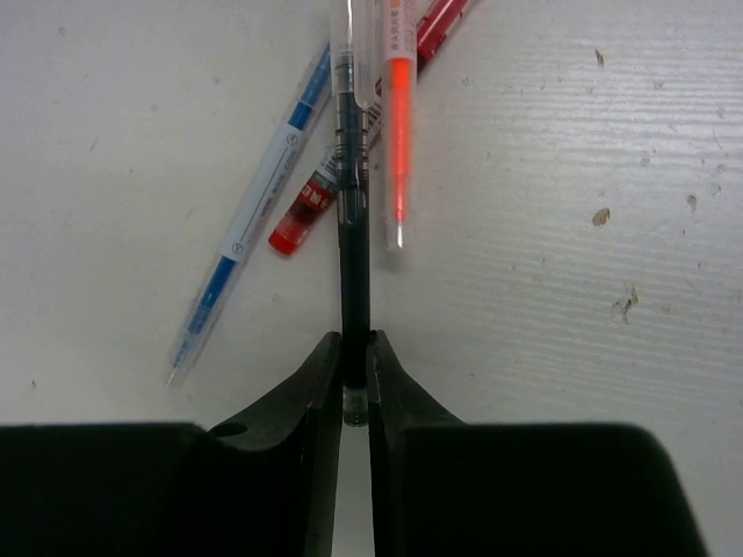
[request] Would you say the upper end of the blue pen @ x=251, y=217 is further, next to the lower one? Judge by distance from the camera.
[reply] no
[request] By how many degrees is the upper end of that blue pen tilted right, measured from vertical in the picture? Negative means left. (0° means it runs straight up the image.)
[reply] 26
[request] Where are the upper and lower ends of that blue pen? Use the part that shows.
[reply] x=333, y=48 and x=170, y=385
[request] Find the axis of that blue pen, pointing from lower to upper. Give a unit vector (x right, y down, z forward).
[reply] [0.48, -0.86, -0.18]
